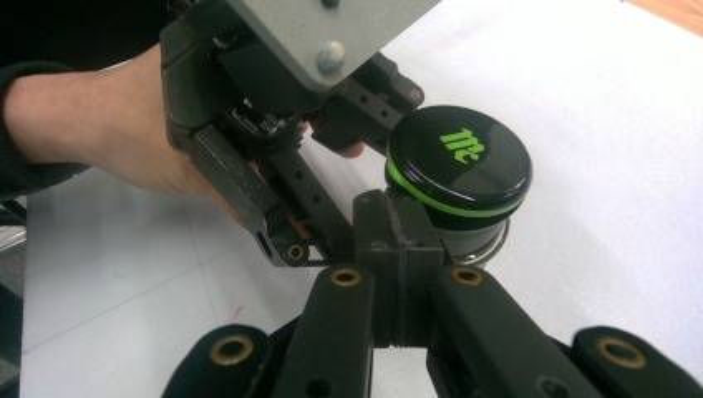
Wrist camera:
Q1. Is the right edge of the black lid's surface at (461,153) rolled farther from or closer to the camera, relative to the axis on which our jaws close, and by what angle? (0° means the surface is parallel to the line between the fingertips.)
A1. Closer to the camera by 3 degrees

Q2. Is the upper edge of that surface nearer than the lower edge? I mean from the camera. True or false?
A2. False

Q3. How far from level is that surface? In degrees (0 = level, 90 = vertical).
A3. 7 degrees

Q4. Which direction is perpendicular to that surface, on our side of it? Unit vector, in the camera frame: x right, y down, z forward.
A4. x=-0.05, y=-0.61, z=-0.79

